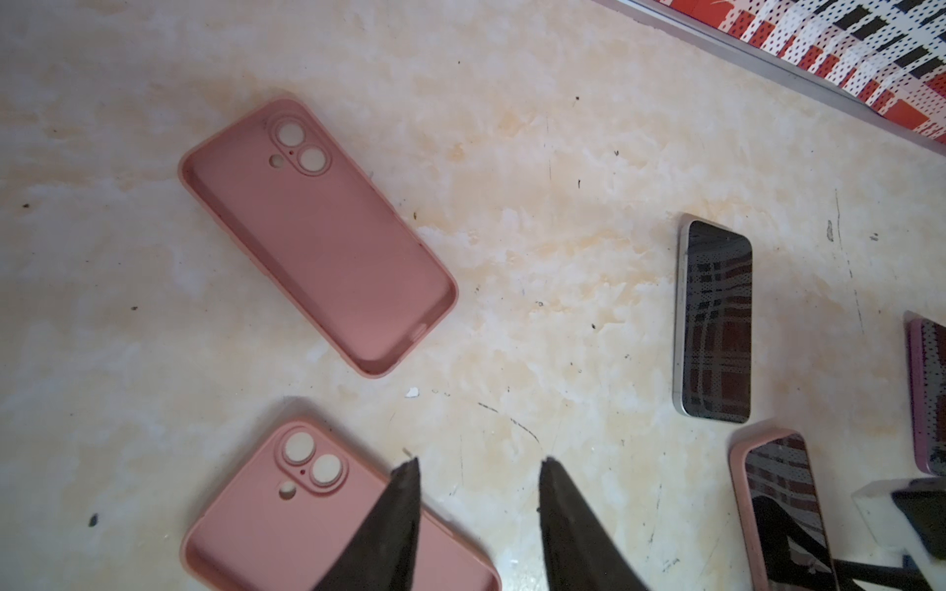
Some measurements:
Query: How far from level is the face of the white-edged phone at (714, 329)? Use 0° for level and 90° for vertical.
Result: 2°.
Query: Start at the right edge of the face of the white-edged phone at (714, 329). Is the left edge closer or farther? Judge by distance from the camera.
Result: Closer.
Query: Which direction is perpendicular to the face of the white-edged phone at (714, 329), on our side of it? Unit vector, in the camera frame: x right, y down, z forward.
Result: (0.26, -0.12, -0.96)
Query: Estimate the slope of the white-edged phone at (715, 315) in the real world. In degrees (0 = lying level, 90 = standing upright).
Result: 2°.
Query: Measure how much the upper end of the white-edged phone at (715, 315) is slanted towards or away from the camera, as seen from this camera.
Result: 11° away from the camera.
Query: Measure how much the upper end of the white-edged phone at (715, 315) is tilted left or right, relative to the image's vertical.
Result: 1° right.
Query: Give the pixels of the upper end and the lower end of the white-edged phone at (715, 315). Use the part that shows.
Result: (717, 212) and (712, 420)
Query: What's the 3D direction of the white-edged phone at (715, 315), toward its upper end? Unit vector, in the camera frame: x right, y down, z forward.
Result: (0.16, -0.97, 0.17)
